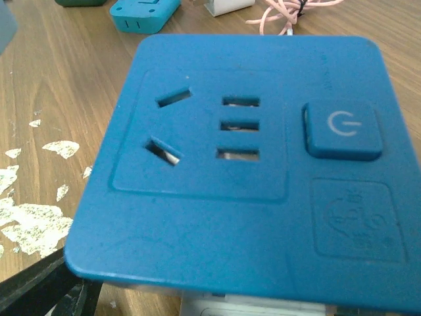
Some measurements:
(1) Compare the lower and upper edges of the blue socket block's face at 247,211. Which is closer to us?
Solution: the lower edge
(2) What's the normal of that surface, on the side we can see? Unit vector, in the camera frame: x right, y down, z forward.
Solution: [-0.07, -0.48, -0.87]
